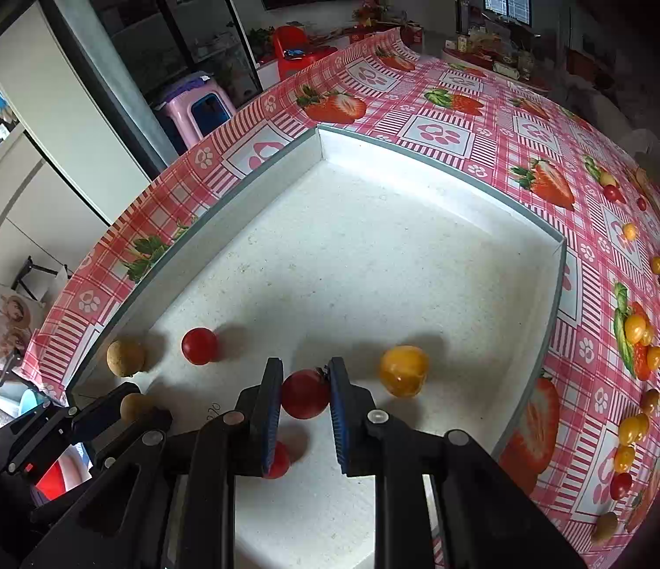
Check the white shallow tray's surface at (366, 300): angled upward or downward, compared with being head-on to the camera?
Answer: upward
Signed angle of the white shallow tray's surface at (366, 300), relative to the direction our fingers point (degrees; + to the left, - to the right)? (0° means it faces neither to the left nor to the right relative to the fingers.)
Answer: 15
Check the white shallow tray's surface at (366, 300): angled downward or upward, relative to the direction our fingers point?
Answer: upward
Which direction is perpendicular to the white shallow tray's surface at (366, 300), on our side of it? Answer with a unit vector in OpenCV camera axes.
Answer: [-0.11, -0.48, -0.87]
